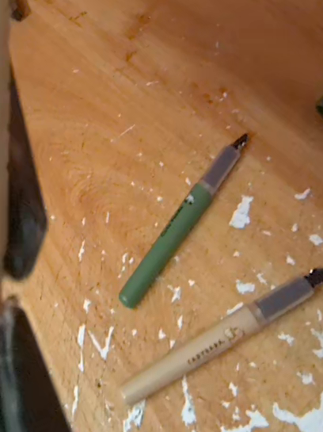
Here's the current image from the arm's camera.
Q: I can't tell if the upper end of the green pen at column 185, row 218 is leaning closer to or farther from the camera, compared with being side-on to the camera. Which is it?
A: farther
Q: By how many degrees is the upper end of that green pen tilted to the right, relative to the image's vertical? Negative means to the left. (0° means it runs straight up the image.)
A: 35
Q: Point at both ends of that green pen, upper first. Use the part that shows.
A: column 246, row 133 and column 123, row 304
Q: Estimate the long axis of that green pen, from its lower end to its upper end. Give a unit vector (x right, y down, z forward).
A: x=0.61, y=-0.77, z=0.20
